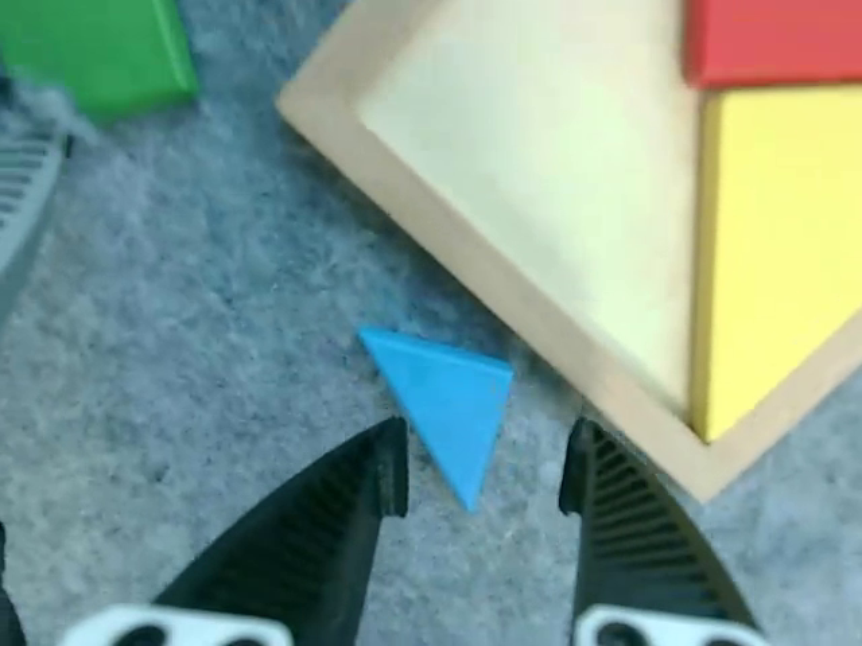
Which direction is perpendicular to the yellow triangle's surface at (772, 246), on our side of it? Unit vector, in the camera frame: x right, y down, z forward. [-0.10, 0.18, -0.98]
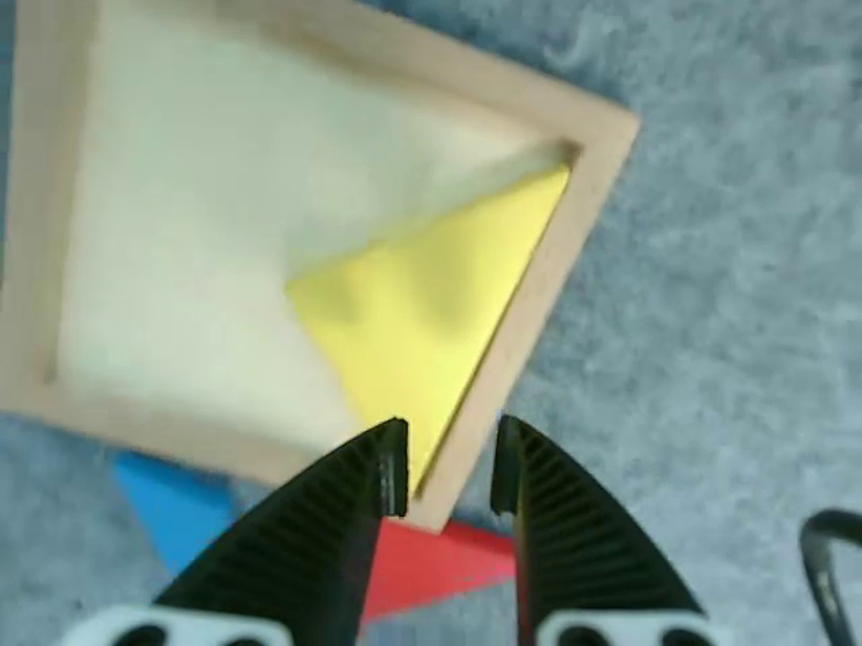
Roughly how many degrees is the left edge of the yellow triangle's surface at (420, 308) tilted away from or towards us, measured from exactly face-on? away by 4 degrees
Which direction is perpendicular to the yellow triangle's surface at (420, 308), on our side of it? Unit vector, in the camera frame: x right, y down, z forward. [-0.05, 0.43, -0.90]
